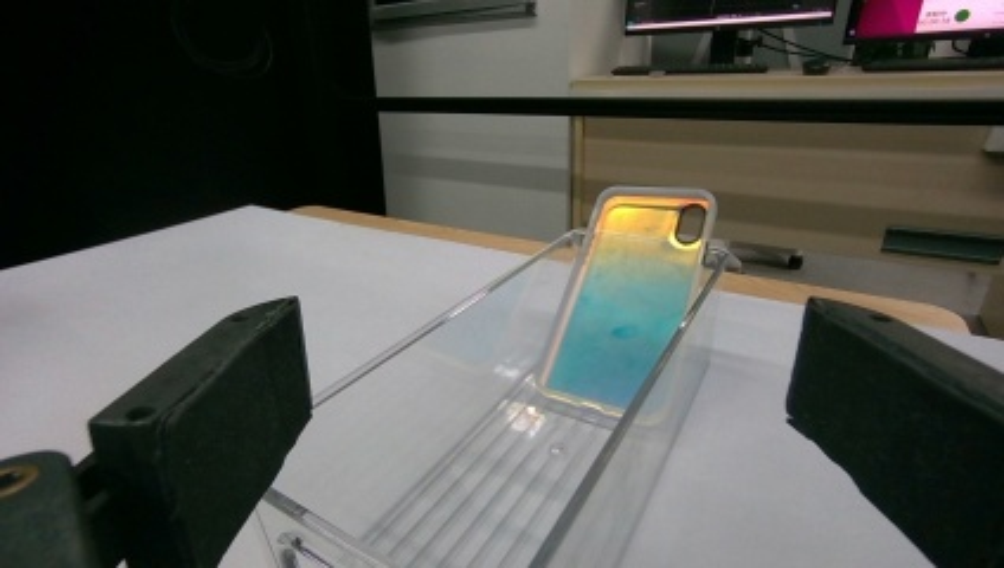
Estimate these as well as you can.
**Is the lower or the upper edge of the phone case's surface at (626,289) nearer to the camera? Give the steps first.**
Normal (right, down, forward): x=-0.34, y=-0.45, z=-0.82
Result: lower

